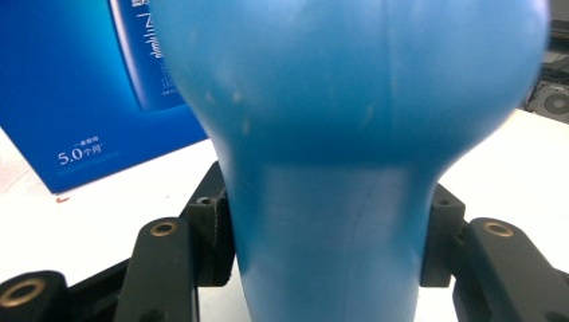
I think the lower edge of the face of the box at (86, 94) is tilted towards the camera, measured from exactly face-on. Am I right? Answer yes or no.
No.
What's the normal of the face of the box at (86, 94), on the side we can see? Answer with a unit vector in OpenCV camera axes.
x=0.53, y=0.48, z=-0.70
